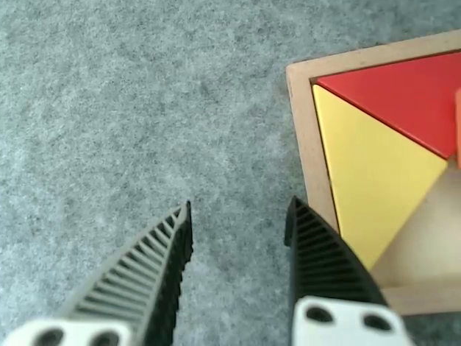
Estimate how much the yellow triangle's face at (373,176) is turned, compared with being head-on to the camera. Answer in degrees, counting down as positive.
-12
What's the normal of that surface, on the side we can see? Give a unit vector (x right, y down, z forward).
(-0.18, -0.21, -0.96)
